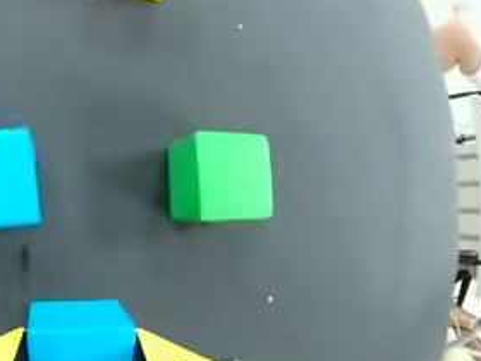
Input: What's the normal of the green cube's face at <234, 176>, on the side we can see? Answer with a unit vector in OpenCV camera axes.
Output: [0.50, -0.07, -0.86]
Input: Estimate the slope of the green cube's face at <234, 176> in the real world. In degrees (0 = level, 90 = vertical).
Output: 1°
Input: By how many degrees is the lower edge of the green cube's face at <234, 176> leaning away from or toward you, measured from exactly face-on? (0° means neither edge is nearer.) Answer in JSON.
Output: {"direction": "toward", "degrees": 6}
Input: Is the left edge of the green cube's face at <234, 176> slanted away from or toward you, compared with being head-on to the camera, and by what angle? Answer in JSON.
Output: {"direction": "toward", "degrees": 29}
